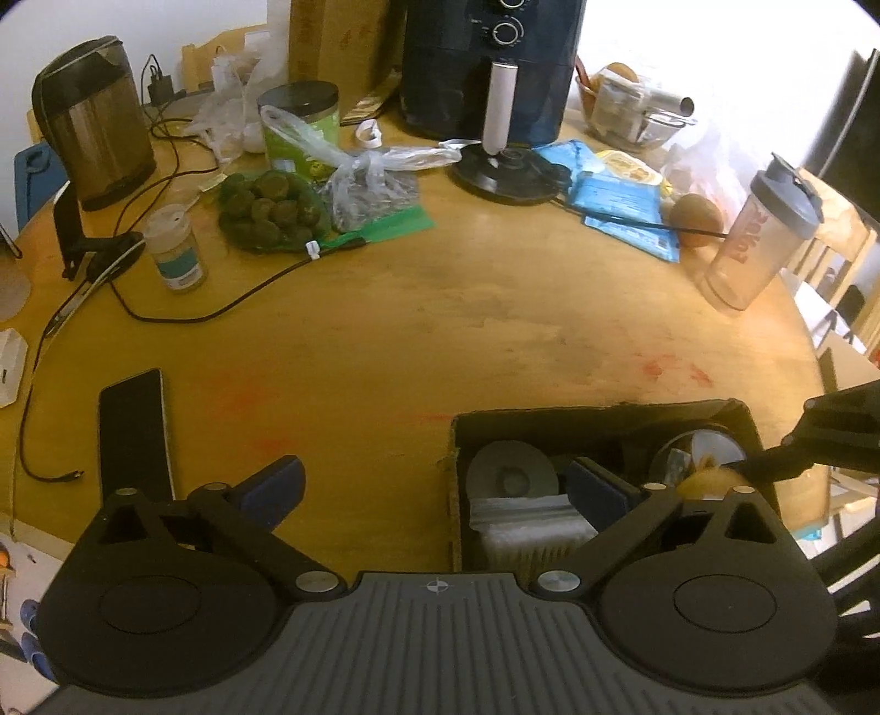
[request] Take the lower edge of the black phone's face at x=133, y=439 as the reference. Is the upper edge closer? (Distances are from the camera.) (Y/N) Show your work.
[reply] Normal (right, down, forward): x=0.02, y=-0.54, z=-0.84
Result: N
